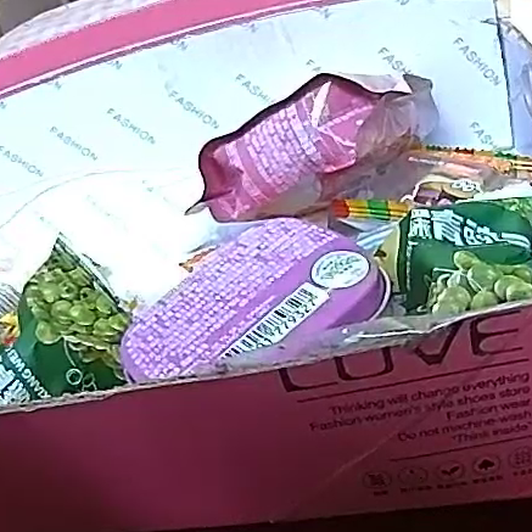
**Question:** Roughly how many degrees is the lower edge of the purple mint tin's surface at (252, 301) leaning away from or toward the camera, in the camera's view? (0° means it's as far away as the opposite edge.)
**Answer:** toward by 48°

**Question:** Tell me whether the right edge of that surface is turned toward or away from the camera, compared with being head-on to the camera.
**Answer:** toward

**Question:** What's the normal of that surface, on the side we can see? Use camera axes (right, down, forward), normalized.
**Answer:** [-0.33, -0.73, -0.60]

